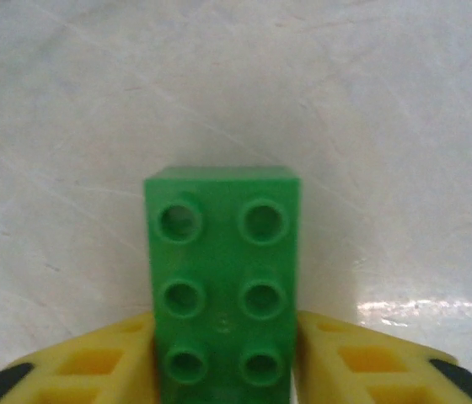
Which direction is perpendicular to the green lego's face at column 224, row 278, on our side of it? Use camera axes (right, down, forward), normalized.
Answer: [0.00, 0.23, -0.97]
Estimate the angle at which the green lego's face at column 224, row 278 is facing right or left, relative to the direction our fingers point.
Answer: Left by 2°.
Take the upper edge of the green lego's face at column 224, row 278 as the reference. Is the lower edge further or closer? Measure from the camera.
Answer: Further.
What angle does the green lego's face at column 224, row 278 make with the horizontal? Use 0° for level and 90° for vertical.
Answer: 1°.
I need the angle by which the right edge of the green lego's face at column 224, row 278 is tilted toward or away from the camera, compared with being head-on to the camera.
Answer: Toward by 2°.
